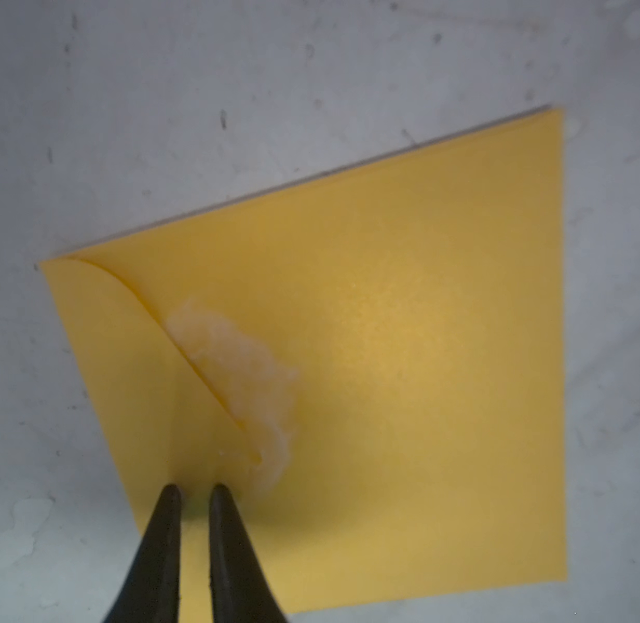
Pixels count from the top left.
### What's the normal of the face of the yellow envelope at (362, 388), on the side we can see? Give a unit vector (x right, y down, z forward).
[0.23, 0.27, -0.93]

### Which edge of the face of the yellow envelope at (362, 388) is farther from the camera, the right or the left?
right

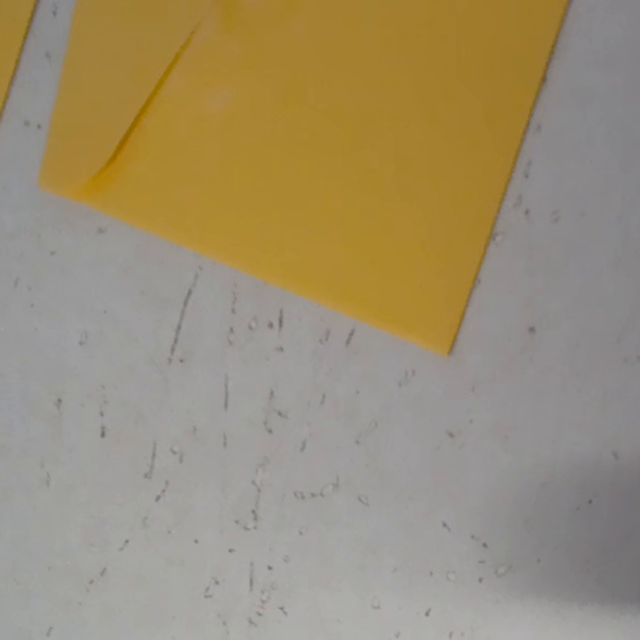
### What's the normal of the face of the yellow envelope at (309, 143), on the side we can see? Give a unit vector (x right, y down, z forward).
[-0.39, -0.17, -0.91]

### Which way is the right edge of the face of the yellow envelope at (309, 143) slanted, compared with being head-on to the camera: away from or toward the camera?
toward

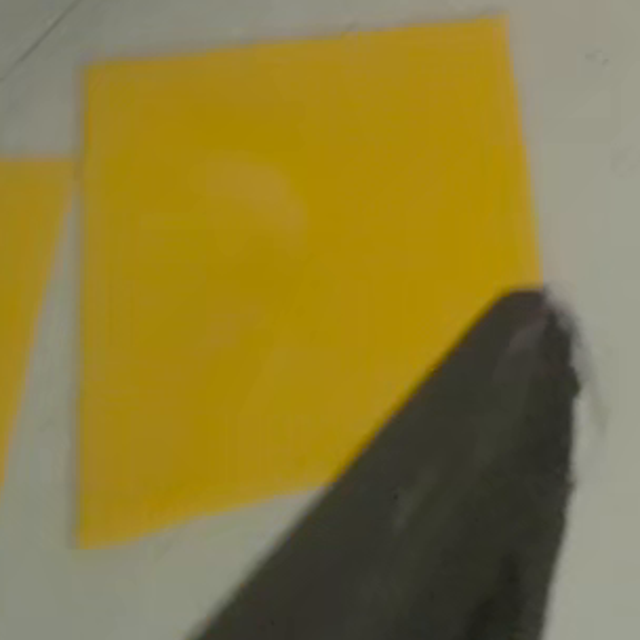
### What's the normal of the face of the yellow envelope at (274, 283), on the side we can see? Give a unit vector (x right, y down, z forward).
[0.13, -0.32, -0.94]

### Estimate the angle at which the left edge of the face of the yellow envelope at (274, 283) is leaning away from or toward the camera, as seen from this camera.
7° toward

